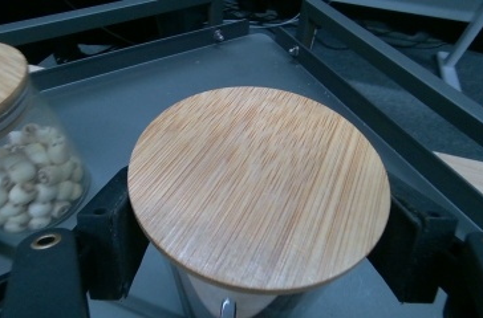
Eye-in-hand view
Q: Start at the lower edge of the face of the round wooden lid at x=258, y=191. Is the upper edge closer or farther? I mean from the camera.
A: farther
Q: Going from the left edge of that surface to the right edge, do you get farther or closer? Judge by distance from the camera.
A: farther
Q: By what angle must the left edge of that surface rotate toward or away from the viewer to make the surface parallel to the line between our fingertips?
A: turn it away from the viewer by 1 deg
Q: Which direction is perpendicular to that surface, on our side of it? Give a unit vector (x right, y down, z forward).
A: [0.07, -0.65, -0.76]
